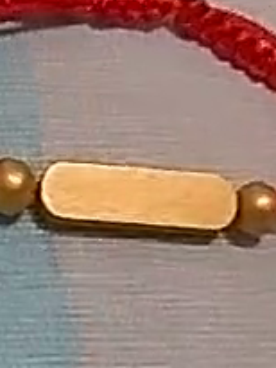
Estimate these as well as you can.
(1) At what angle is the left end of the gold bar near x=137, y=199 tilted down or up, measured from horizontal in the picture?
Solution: Up by 5 degrees.
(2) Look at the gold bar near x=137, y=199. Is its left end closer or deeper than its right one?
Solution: Closer.
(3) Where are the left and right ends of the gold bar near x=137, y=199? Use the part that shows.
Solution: x=38, y=190 and x=236, y=208
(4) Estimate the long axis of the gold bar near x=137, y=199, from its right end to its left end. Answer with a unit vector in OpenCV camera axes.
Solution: (-0.94, -0.08, -0.34)
